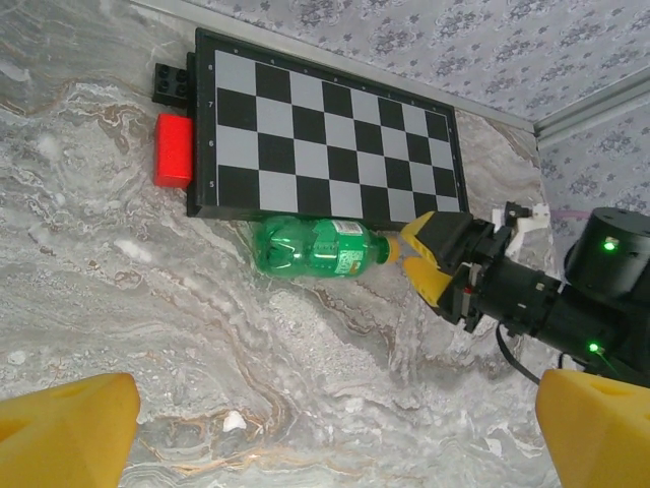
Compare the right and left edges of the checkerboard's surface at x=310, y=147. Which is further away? The right edge.
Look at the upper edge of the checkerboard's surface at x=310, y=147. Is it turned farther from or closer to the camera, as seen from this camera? Farther from the camera.
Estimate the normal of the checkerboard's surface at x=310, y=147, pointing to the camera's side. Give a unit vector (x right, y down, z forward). (0.50, -0.21, -0.84)
